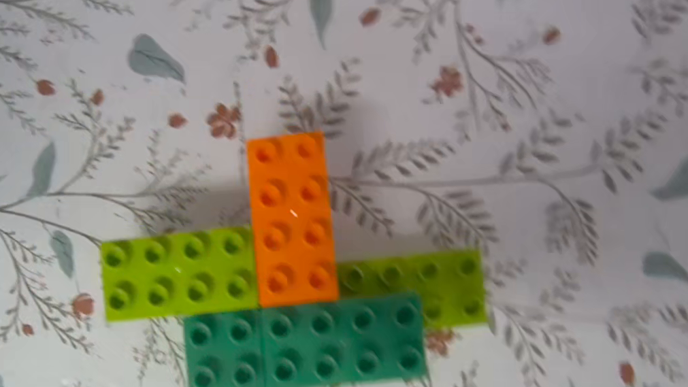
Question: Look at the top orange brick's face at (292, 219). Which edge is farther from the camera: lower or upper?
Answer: The upper edge

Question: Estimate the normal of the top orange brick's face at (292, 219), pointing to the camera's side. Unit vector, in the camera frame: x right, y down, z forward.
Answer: x=0.14, y=-0.29, z=-0.95

